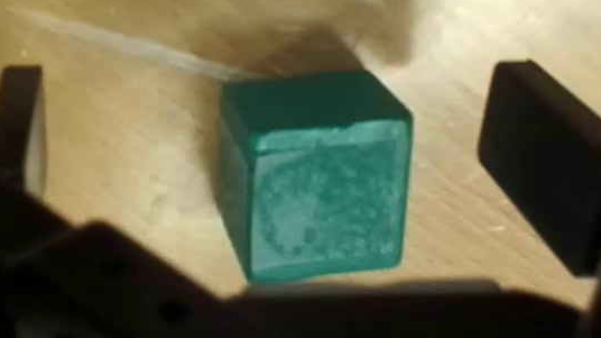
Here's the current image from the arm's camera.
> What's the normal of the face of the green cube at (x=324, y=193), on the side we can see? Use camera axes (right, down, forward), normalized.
(0.26, 0.43, -0.86)
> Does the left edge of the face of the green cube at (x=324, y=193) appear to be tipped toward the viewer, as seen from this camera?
yes
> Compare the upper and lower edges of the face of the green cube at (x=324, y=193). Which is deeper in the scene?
the lower edge
